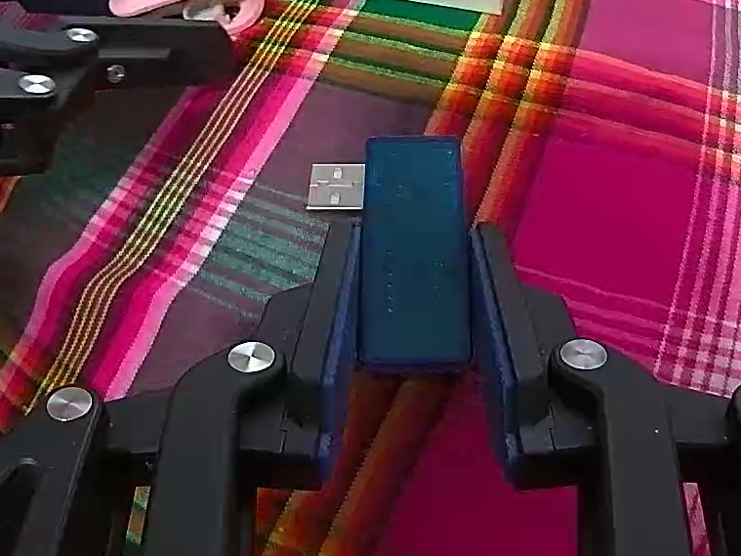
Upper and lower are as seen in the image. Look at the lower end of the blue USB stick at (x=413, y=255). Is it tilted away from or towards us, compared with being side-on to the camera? Towards
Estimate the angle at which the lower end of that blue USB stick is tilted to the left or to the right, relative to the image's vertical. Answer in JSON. {"direction": "none", "degrees": 0}
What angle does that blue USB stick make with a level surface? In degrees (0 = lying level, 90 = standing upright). 3 degrees
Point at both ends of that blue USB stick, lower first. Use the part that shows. (x=414, y=373) and (x=412, y=136)
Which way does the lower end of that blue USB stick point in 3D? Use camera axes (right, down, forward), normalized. [-0.02, 0.95, -0.32]
